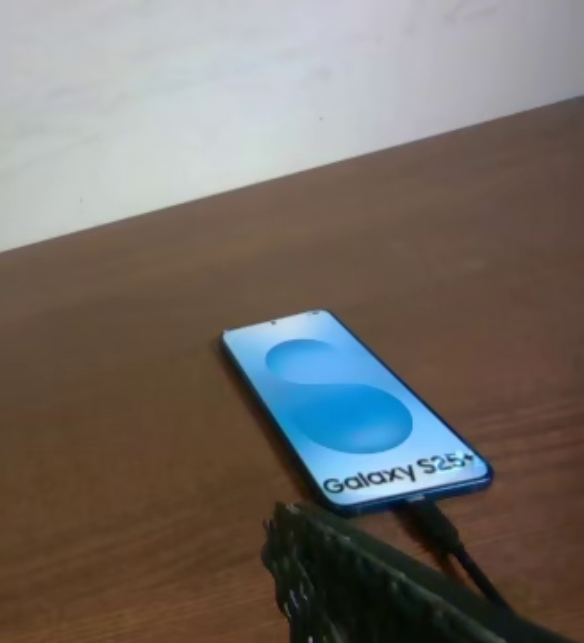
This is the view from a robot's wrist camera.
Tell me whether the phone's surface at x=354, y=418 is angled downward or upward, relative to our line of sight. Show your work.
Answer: Normal (right, down, forward): (0.00, -0.83, -0.55)
Result: up
